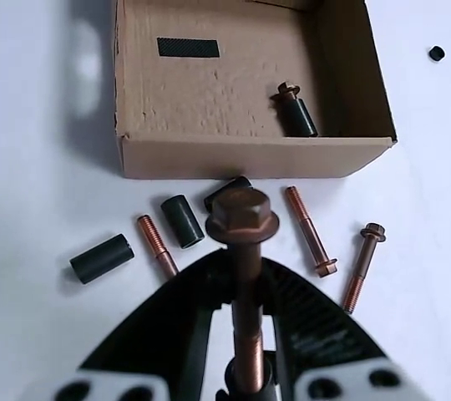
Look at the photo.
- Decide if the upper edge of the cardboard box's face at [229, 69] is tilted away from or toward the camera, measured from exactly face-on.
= Away.
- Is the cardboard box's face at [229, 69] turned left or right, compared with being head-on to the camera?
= Right.
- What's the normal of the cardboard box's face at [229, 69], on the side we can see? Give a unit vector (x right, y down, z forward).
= (0.21, -0.32, -0.92)
